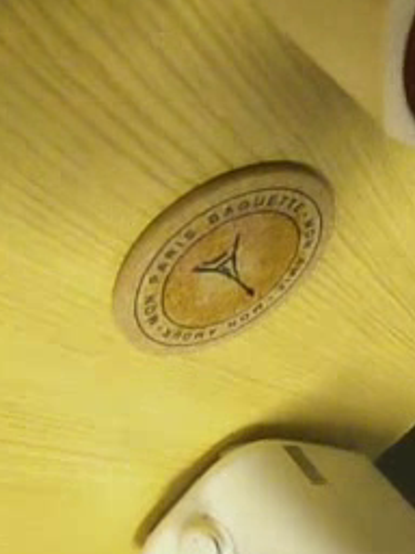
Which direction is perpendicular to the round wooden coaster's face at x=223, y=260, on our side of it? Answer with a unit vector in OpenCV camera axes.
[0.52, 0.53, -0.66]

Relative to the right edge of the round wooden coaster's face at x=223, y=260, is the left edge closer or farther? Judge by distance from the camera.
Closer

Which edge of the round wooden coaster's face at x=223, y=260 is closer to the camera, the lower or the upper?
The upper edge

